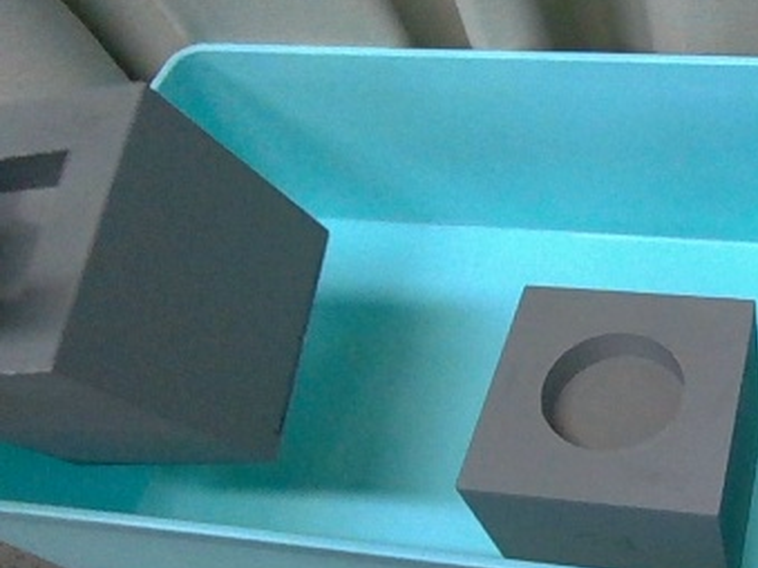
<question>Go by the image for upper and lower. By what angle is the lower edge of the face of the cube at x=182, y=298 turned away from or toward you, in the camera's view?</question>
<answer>Toward me by 8 degrees.</answer>
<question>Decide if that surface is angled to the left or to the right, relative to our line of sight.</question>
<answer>To the right.</answer>
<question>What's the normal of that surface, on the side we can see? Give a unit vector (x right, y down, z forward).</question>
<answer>[0.78, -0.11, -0.62]</answer>
